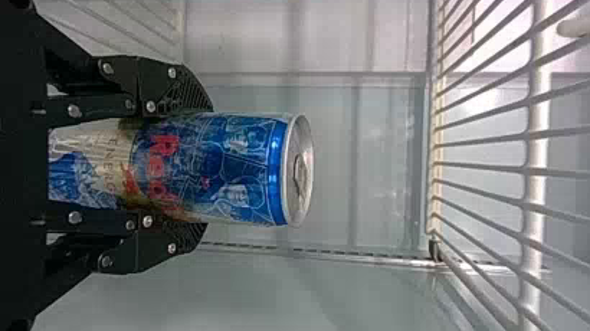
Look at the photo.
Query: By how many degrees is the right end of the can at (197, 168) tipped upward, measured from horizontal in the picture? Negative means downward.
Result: -2
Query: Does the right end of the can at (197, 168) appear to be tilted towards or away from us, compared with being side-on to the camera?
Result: towards
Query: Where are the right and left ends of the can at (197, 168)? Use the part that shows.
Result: (313, 172) and (47, 163)
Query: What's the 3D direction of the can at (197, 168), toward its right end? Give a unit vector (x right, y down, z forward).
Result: (0.97, 0.03, -0.24)
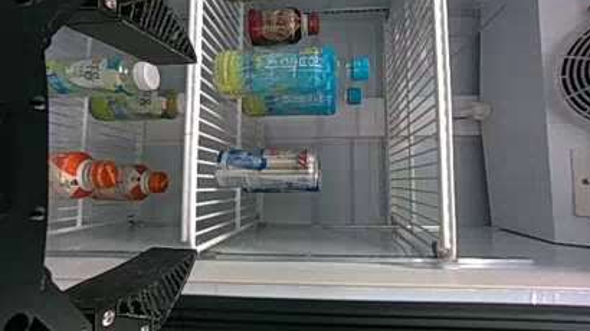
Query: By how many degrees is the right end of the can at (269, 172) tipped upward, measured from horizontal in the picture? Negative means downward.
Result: -2
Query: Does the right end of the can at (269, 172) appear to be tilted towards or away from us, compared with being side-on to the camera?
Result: towards
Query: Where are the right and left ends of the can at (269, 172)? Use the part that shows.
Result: (320, 174) and (216, 169)
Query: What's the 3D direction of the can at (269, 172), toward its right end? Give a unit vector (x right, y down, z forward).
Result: (1.00, 0.04, -0.07)
